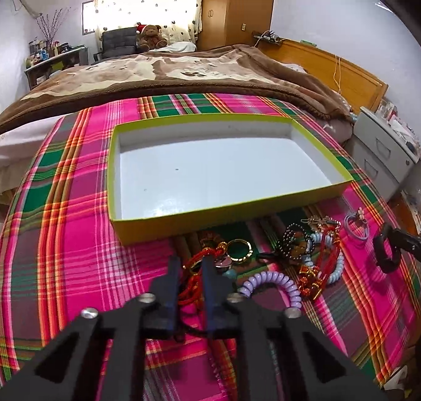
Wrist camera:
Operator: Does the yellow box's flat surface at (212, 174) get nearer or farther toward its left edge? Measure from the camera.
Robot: nearer
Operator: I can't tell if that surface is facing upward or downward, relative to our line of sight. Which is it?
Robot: up
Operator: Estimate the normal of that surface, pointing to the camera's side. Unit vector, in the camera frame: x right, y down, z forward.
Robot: x=0.14, y=-0.64, z=-0.76
